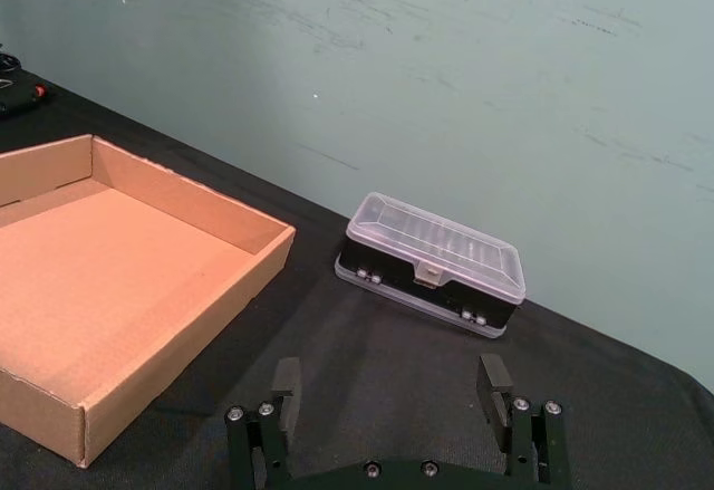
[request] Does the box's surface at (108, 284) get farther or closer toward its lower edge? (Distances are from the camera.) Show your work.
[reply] Normal (right, down, forward): x=0.31, y=-0.81, z=-0.49
Result: Closer
